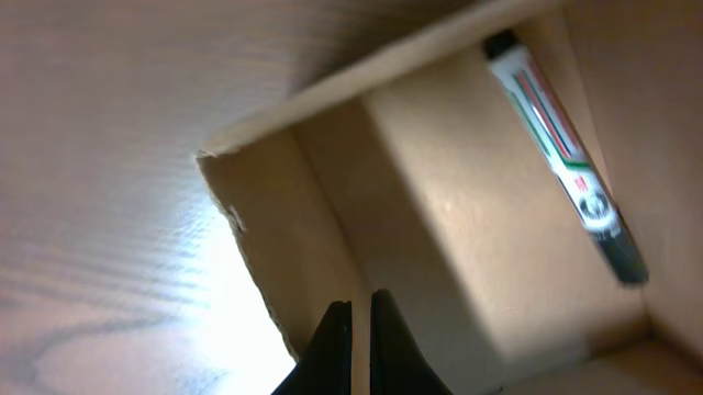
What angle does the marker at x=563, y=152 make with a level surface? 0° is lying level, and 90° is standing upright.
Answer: 0 deg
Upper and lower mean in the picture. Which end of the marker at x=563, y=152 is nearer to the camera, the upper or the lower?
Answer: The upper end
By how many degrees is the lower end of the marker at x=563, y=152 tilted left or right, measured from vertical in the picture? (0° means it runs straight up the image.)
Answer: Right by 30 deg
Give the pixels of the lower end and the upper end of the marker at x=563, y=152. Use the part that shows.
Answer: x=639, y=284 and x=494, y=34
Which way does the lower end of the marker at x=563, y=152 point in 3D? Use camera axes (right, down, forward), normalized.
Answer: (0.59, 0.78, 0.20)
